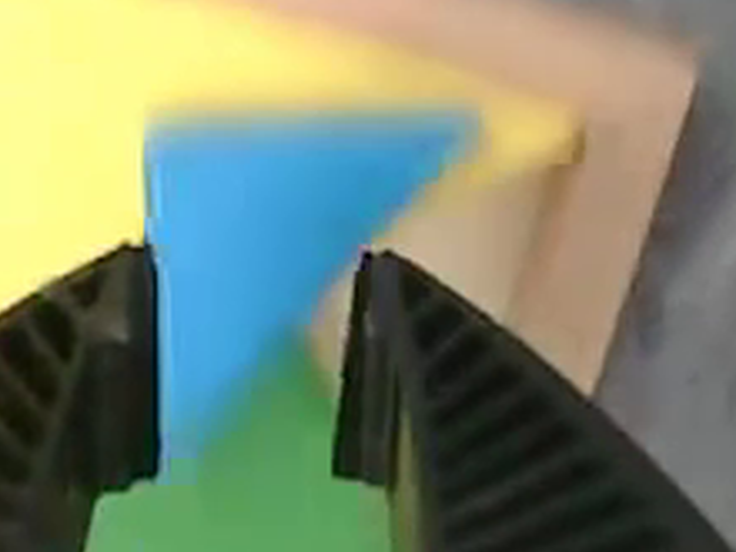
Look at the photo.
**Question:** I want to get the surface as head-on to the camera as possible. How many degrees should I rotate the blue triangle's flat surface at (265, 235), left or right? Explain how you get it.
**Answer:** Normal (right, down, forward): x=0.11, y=0.22, z=-0.97
Result: turn it 3 deg left

